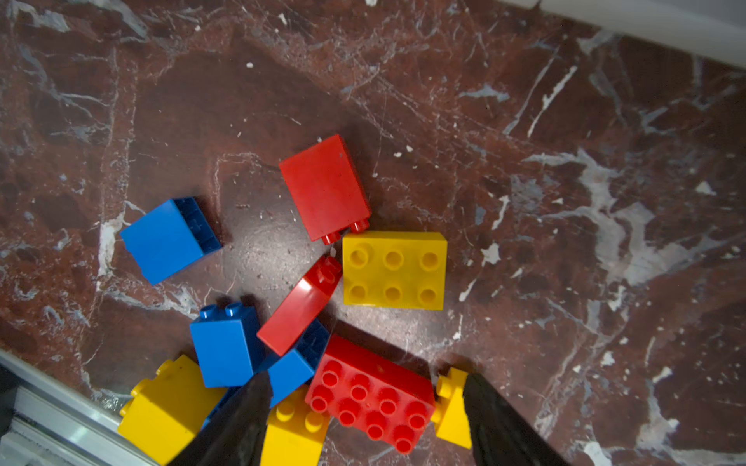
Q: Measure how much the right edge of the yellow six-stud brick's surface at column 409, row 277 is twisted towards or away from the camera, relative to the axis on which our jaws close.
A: towards the camera by 7°
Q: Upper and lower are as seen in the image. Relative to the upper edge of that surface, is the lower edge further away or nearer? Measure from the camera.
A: further away
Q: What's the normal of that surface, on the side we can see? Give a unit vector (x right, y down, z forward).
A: (-0.08, 0.18, -0.98)
